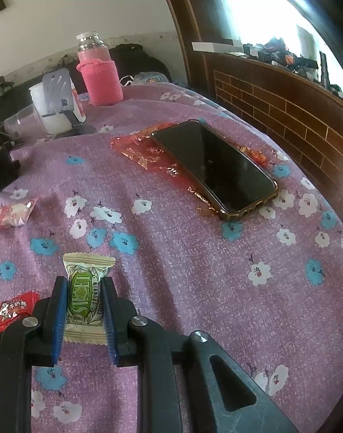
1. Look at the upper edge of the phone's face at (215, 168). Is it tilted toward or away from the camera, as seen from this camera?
Away
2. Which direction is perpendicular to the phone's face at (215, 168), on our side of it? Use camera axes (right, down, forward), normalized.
x=-0.05, y=-0.61, z=-0.79
